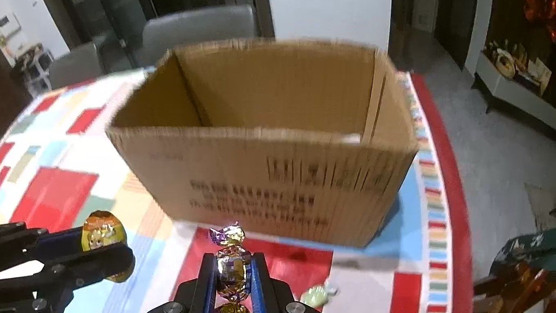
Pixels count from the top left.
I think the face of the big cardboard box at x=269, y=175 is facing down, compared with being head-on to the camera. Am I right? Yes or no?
yes
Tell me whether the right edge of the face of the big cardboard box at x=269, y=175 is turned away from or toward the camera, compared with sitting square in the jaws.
toward
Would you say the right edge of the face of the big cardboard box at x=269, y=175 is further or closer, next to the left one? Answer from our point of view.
closer
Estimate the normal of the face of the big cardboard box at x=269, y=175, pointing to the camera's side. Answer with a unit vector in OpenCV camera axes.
x=-0.18, y=0.75, z=-0.64
